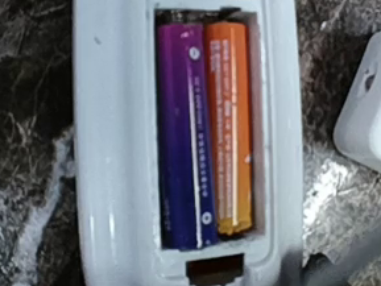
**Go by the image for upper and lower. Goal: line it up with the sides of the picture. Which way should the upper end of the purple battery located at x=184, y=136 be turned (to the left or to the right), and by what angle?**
turn it 2° to the right

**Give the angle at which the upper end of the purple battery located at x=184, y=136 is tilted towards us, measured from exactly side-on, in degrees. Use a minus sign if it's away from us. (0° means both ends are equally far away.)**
4

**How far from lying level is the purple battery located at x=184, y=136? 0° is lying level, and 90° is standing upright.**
1°

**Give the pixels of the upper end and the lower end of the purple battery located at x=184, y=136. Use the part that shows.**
x=180, y=23 and x=189, y=249

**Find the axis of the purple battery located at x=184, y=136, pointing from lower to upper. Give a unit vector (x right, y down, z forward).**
(-0.04, -1.00, -0.07)

